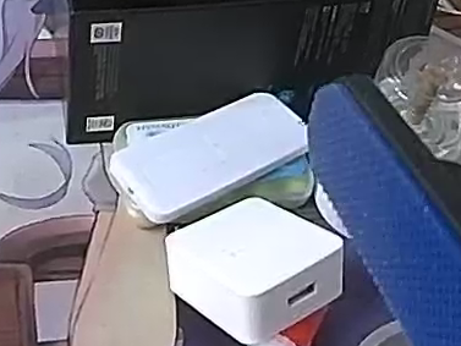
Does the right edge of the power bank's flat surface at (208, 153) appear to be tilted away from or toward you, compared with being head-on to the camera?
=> Away from me
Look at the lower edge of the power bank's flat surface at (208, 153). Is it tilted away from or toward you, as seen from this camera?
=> Toward me
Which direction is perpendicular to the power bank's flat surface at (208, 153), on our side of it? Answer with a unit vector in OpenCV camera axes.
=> [0.14, -0.66, -0.73]
